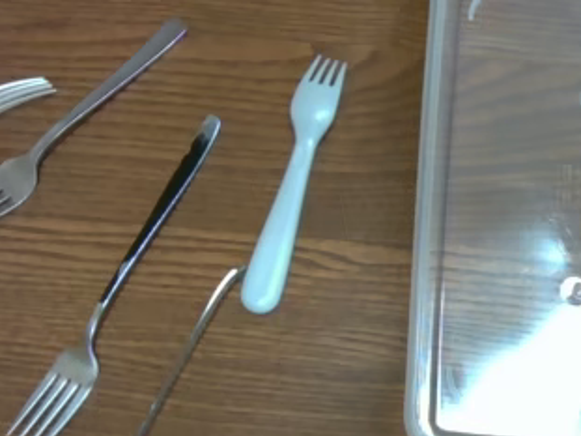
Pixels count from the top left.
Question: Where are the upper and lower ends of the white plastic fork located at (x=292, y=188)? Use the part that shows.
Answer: (x=330, y=56) and (x=258, y=312)

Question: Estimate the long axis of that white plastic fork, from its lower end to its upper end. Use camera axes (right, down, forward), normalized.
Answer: x=0.27, y=-0.92, z=0.28

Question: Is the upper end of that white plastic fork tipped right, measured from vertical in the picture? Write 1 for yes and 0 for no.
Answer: 1

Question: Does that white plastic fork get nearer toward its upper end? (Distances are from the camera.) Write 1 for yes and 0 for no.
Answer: 0

